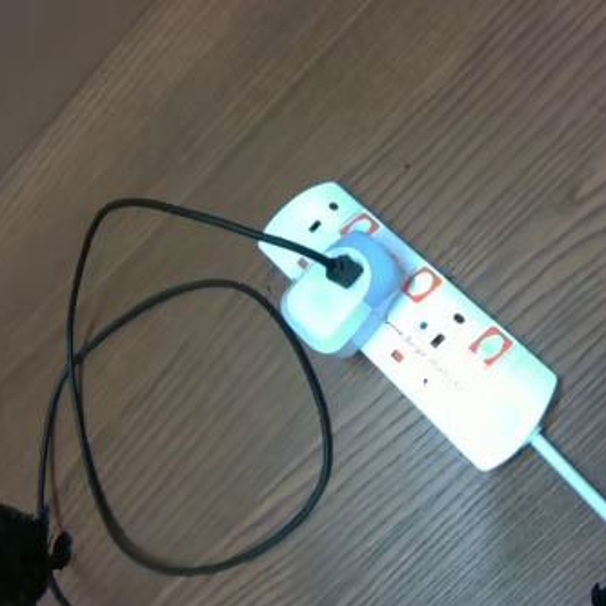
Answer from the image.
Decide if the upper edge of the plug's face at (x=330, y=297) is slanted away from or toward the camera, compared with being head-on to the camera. Away from the camera.
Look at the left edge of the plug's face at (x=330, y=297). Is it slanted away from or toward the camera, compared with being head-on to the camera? Away from the camera.
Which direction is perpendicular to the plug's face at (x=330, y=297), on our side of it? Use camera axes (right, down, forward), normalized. x=-0.42, y=-0.16, z=-0.89
